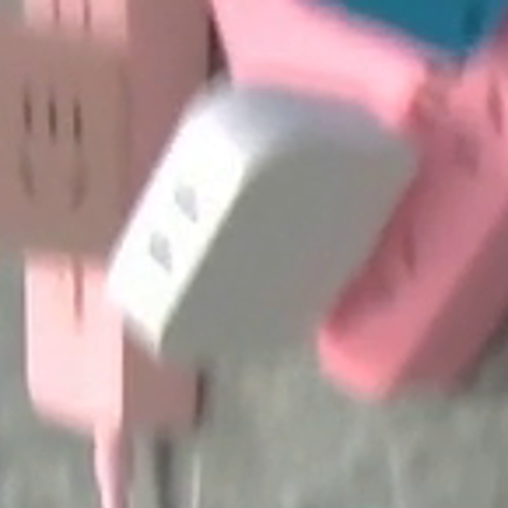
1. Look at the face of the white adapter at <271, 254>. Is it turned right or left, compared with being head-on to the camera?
right
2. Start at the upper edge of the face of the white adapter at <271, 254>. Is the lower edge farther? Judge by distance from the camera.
yep
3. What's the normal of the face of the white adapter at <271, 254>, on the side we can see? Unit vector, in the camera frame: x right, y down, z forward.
(0.59, 0.64, -0.50)
